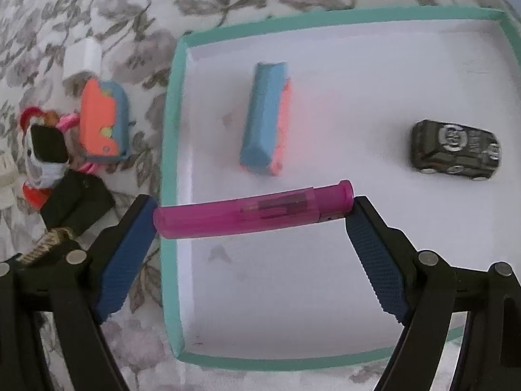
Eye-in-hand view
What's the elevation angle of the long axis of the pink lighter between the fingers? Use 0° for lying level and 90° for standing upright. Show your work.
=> Ends: left x=154, y=225; right x=354, y=197
Axis, right to left (right, down, forward): x=-0.98, y=0.15, z=0.09
Up: x=-0.16, y=-0.13, z=-0.98
Result: 3 degrees.
